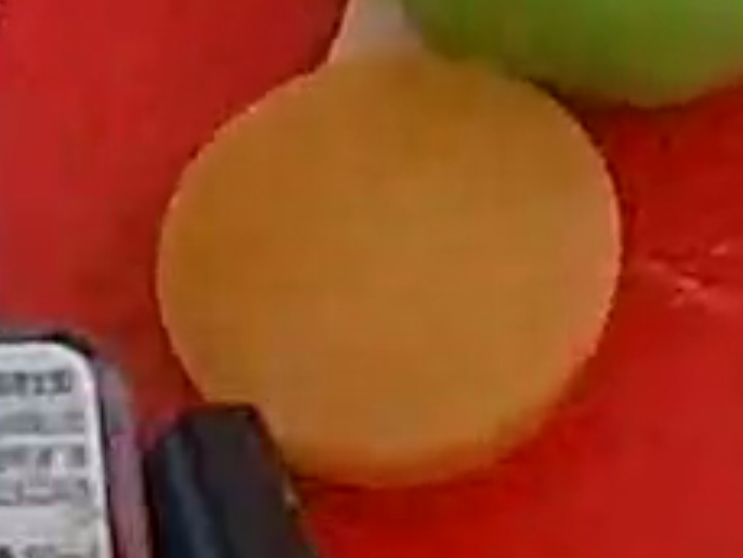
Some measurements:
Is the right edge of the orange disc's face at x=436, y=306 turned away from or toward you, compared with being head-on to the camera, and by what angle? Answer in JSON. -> {"direction": "toward", "degrees": 7}
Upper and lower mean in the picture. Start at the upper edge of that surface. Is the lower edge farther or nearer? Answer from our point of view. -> Nearer
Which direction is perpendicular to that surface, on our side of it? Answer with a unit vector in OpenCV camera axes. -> (-0.14, -0.44, -0.89)
